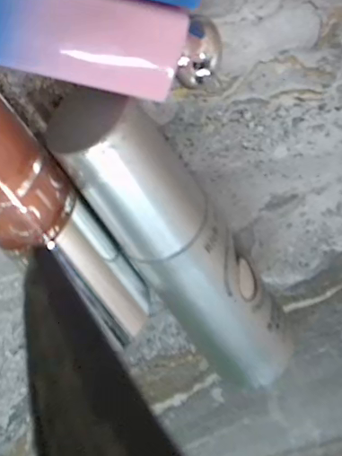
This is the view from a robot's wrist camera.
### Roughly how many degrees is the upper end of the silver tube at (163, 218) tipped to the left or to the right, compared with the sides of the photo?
To the left by 35 degrees.

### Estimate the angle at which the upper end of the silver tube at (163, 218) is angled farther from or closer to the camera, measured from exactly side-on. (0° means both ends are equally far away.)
Closer to the camera by 42 degrees.

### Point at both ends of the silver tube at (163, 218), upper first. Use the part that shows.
(75, 91) and (274, 380)

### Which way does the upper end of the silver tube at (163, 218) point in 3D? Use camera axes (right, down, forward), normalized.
x=-0.44, y=-0.62, z=-0.65

